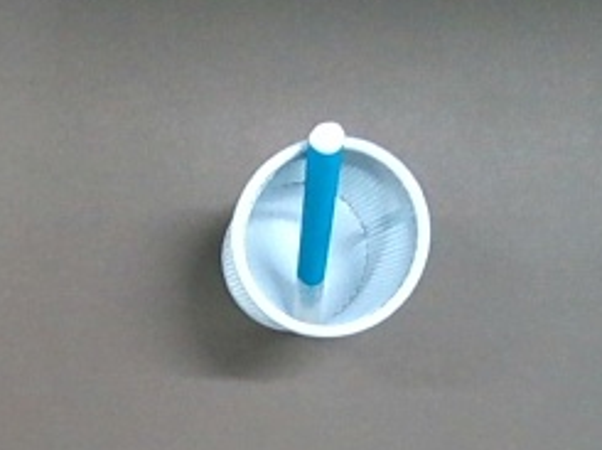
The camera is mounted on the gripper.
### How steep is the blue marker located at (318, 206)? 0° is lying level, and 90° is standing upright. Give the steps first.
Ends: lower (309, 286); upper (328, 123)
Axis, upper to lower (right, down, forward): [-0.04, 0.64, 0.77]
Up: [0.18, -0.11, -0.98]
Result: 56 degrees.

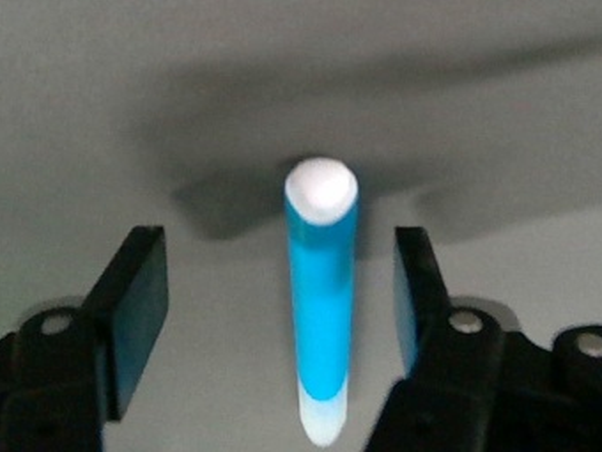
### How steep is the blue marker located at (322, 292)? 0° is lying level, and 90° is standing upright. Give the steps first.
Ends: upper (319, 158); lower (325, 445)
Axis, lower to upper (right, down, forward): [-0.03, -0.58, -0.81]
Up: [-0.02, 0.83, -0.55]
Result: 2 degrees.

